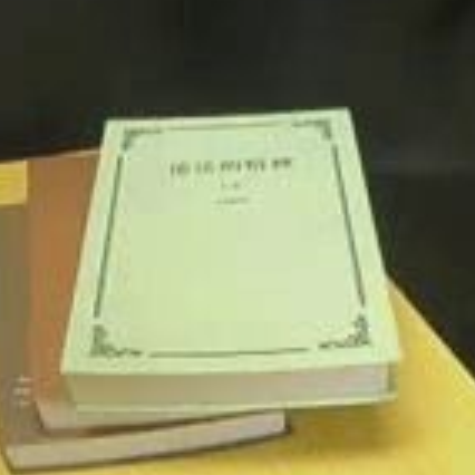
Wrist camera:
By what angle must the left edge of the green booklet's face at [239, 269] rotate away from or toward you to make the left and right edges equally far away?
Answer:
turn it 10 deg toward me
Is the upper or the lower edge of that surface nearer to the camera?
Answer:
lower
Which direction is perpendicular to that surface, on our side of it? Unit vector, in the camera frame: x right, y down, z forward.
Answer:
x=-0.14, y=-0.64, z=-0.76
